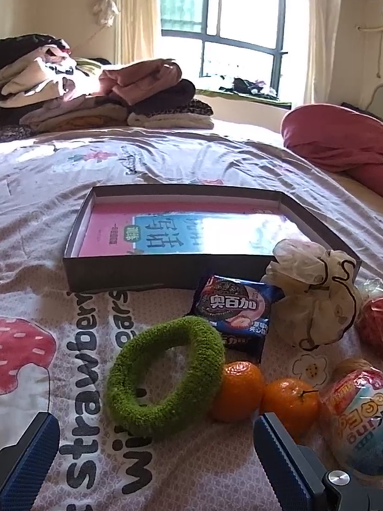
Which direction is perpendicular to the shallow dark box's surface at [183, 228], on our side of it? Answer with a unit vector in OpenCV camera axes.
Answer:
(0.08, -0.87, -0.49)
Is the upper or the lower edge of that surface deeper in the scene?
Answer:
upper
